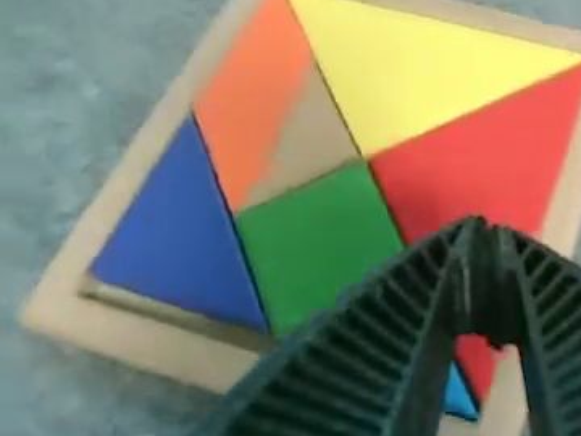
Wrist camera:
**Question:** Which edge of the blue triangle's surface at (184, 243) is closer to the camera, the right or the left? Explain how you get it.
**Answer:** Normal (right, down, forward): (-0.35, -0.37, -0.86)
Result: The right edge.

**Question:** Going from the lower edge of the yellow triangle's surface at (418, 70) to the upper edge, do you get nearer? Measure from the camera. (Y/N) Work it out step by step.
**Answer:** Normal (right, down, forward): (-0.25, -0.43, -0.86)
Result: N

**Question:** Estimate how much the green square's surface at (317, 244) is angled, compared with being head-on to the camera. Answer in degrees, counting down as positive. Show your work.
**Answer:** Normal (right, down, forward): (-0.26, -0.40, -0.88)
Result: -22

